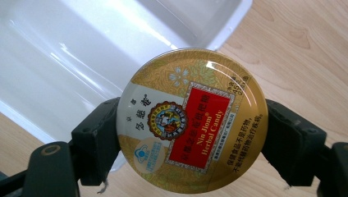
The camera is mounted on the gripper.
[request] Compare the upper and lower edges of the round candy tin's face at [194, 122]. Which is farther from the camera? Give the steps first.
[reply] Normal (right, down, forward): x=-0.02, y=0.19, z=-0.98
Result: lower
